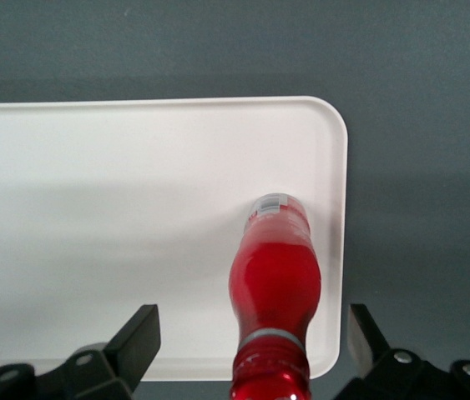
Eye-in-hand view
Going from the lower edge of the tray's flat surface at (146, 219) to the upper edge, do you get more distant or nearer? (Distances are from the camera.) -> Nearer
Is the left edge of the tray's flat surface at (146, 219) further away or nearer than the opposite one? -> Further away
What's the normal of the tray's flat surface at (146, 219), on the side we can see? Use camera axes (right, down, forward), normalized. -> (-0.11, 0.25, -0.96)
